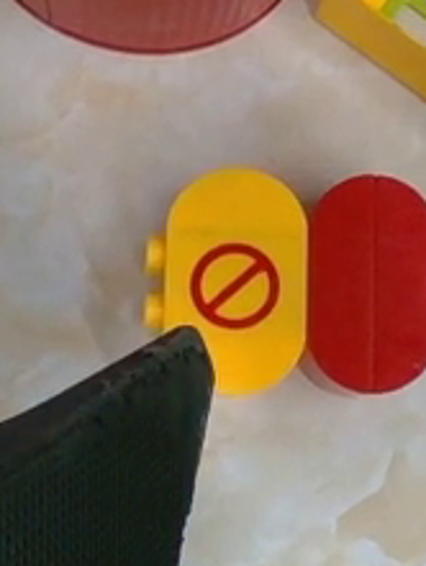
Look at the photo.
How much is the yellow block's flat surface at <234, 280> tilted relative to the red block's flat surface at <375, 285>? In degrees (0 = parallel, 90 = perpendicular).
3°

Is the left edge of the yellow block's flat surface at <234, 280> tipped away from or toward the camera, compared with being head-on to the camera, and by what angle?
5° toward

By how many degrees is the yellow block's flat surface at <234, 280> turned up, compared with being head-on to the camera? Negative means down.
7

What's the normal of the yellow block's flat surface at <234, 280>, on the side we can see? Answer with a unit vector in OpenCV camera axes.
[0.07, -0.11, -0.99]

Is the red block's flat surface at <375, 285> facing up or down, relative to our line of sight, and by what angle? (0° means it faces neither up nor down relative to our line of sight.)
7° up

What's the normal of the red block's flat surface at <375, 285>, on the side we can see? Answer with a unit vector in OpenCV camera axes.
[0.02, -0.12, -0.99]

